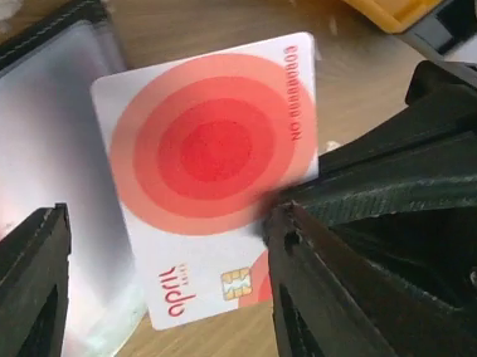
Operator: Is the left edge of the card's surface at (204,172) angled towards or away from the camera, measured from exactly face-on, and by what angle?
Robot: Towards the camera by 18°.
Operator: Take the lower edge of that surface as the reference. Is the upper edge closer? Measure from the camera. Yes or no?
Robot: Yes.
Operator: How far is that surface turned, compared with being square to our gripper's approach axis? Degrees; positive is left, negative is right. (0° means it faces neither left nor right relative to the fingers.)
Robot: -11
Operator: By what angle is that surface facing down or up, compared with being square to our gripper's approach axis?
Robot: Up by 3°.
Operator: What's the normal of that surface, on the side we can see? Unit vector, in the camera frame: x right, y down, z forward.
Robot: x=0.30, y=0.58, z=-0.76
